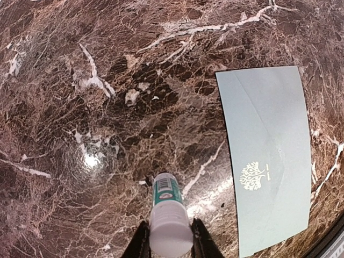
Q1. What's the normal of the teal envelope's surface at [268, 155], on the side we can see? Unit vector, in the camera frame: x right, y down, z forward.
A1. (0.04, 0.05, -1.00)

